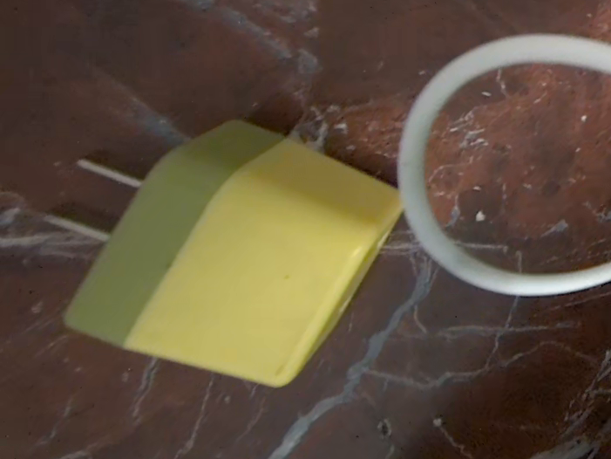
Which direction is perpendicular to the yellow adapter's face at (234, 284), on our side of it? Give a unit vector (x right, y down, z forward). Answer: x=-0.39, y=0.41, z=-0.83
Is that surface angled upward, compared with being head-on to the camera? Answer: No.
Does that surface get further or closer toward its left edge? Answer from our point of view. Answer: Further.
